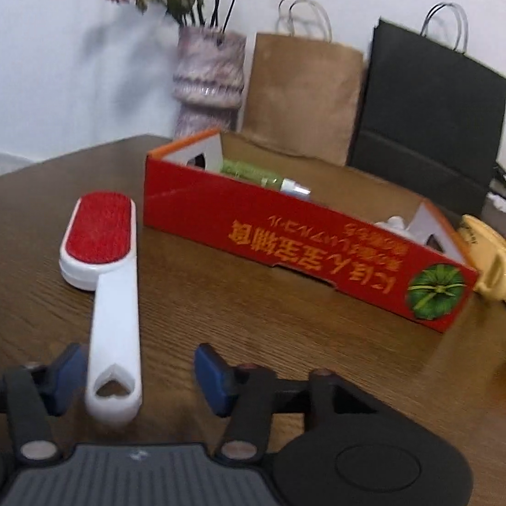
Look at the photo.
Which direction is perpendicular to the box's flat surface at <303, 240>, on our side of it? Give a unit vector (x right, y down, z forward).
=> [-0.21, 0.47, -0.86]
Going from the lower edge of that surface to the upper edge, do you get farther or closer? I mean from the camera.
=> Closer
